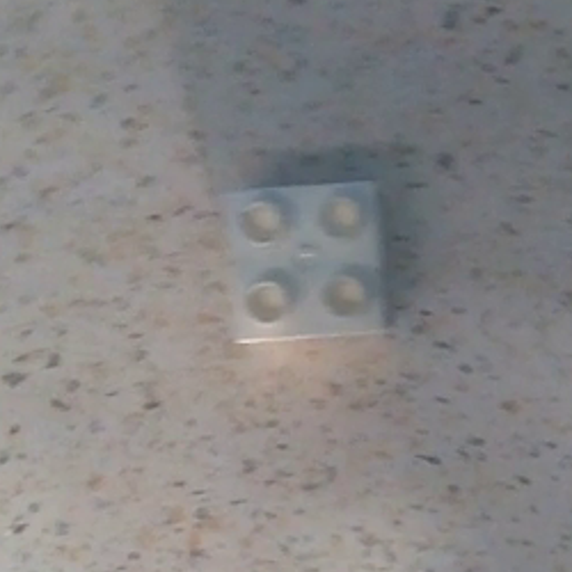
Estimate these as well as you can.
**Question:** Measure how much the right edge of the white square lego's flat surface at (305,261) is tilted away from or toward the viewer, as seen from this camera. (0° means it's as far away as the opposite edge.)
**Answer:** Toward by 4 deg

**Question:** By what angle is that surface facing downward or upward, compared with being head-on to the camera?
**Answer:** Up by 6 deg

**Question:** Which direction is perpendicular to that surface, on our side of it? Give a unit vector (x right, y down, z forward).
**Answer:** (-0.08, -0.08, -0.99)

